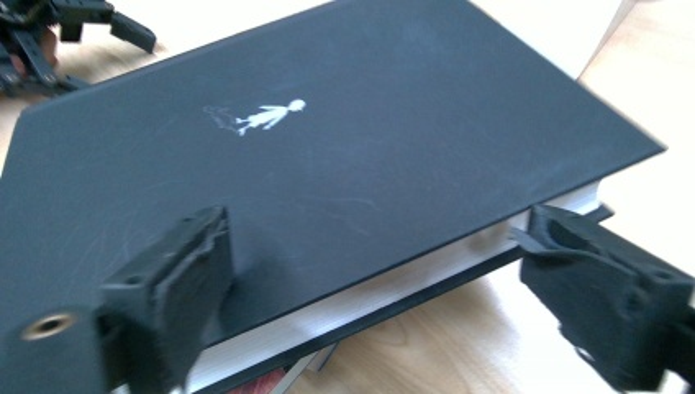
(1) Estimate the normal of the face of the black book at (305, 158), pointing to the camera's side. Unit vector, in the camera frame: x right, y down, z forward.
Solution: [-0.08, -0.56, -0.83]
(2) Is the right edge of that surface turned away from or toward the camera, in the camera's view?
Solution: toward
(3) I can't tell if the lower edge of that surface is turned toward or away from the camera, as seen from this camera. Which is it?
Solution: toward
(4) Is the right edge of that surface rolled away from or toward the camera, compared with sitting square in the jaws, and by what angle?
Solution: 5° toward
